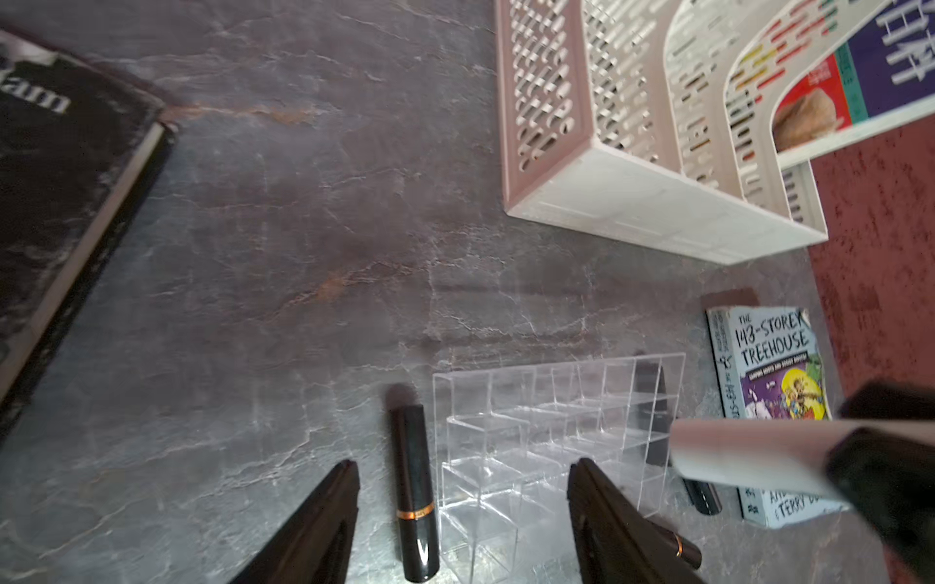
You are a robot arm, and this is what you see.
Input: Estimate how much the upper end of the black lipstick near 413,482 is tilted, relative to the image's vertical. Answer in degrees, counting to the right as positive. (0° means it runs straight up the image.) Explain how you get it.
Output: Ends: upper 405,400; lower 422,583
Result: -5
